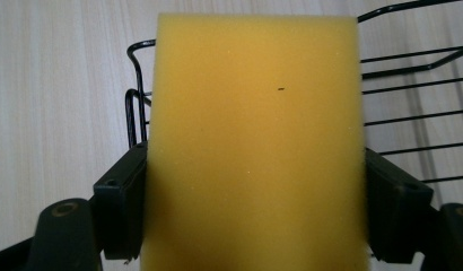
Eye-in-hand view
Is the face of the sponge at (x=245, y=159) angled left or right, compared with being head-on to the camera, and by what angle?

6 degrees right

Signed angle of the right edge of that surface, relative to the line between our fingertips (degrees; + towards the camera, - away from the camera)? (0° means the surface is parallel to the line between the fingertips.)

-1

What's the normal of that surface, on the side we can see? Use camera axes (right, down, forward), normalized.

x=0.05, y=-0.04, z=-1.00

